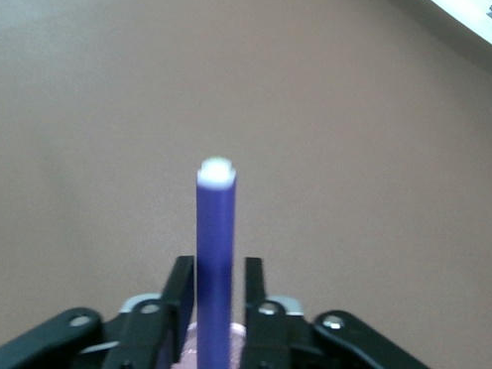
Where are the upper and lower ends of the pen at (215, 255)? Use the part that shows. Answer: (217, 157) and (212, 368)
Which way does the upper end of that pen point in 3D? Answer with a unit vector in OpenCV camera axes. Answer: [0.04, -0.95, -0.32]
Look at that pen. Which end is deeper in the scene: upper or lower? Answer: the lower end
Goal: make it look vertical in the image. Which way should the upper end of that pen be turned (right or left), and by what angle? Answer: turn it left by 1 deg
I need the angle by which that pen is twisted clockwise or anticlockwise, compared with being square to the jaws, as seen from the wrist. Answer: clockwise by 3 deg
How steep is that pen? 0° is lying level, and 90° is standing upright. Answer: 45 deg
